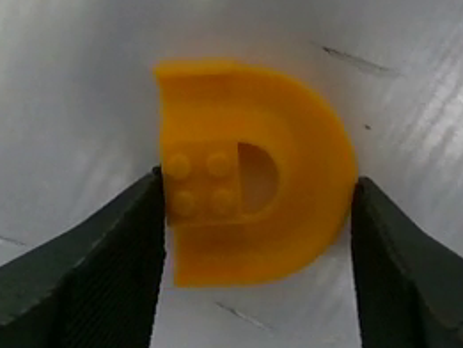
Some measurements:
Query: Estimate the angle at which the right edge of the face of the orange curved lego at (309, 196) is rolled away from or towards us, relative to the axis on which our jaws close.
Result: 5° away from us
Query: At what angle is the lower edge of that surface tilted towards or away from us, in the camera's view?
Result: 19° away from us
